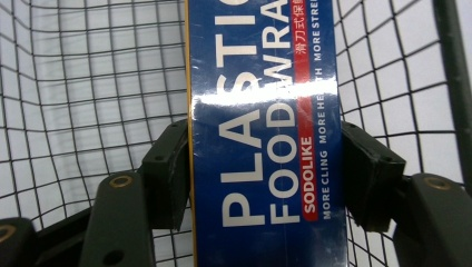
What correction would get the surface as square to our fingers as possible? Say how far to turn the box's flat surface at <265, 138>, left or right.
turn it left by 3°

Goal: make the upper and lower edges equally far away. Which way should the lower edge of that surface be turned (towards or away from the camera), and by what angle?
turn it away from the camera by 5°

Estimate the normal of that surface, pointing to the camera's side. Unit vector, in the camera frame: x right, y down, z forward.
(0.04, -0.10, -0.99)

